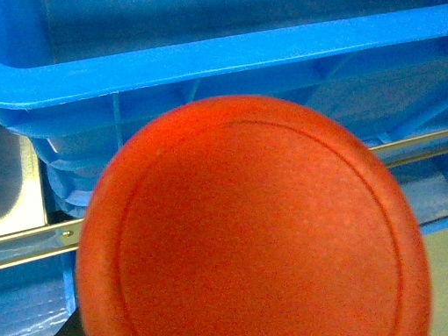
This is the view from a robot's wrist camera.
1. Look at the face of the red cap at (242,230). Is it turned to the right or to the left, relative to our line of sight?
right
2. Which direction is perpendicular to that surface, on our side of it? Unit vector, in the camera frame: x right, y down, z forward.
(0.19, -0.15, -0.97)
